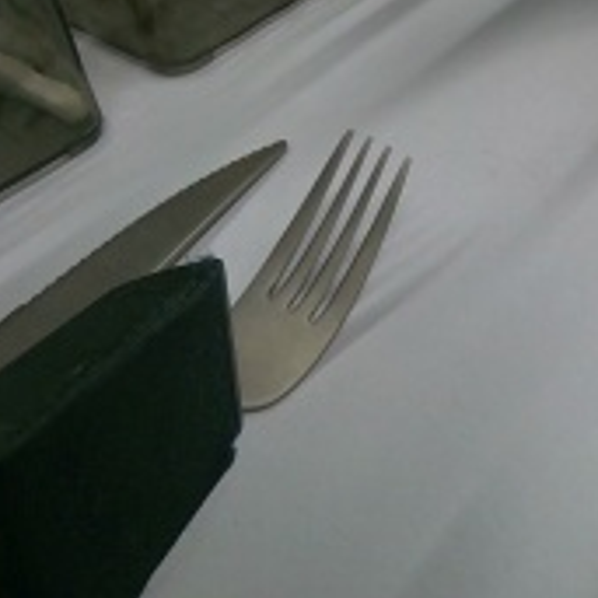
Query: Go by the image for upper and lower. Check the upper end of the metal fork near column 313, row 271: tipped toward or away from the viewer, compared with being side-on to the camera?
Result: away
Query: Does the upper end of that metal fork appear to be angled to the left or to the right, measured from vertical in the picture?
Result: right
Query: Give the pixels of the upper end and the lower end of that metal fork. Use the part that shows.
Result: column 381, row 142 and column 242, row 409
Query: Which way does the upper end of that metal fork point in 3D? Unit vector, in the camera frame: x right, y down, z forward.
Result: [0.37, -0.76, 0.53]
